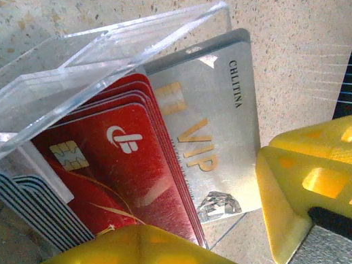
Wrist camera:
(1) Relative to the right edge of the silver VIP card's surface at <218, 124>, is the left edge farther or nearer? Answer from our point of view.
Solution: nearer
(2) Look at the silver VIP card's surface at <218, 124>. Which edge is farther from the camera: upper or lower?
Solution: the lower edge
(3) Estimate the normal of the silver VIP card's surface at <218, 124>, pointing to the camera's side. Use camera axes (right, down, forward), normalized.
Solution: (0.17, 0.58, -0.80)
